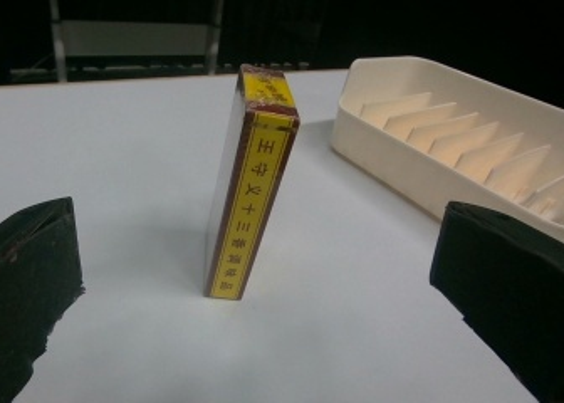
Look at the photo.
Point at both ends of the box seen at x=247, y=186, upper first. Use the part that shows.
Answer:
x=275, y=70 and x=220, y=299
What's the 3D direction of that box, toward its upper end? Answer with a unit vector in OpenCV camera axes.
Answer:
[0.25, -0.82, -0.52]
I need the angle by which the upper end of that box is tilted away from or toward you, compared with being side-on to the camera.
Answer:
Toward by 34 degrees.
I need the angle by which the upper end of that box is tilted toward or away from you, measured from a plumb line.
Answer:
Away by 3 degrees.
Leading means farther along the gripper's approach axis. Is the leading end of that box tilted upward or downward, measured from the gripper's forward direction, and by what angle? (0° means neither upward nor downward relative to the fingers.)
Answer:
Down by 74 degrees.
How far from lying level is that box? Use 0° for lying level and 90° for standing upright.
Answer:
87 degrees.
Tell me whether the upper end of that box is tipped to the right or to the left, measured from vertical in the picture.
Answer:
Right.
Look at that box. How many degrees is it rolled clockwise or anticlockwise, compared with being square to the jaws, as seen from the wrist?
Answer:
Clockwise by 10 degrees.
